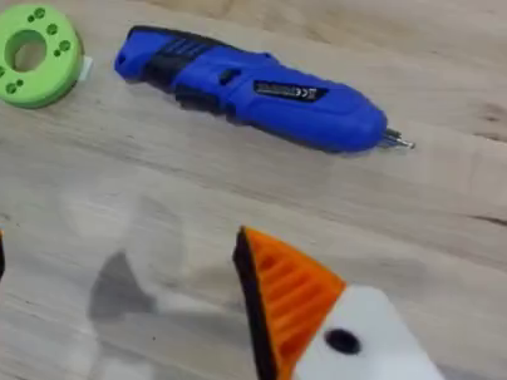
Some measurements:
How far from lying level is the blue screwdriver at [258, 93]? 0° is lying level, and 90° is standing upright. 2°
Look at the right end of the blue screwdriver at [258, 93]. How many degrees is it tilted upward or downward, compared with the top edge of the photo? 20° downward
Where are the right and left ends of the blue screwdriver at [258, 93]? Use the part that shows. [412, 149] and [121, 43]
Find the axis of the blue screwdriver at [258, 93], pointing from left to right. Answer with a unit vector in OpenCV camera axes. x=0.91, y=0.40, z=0.03
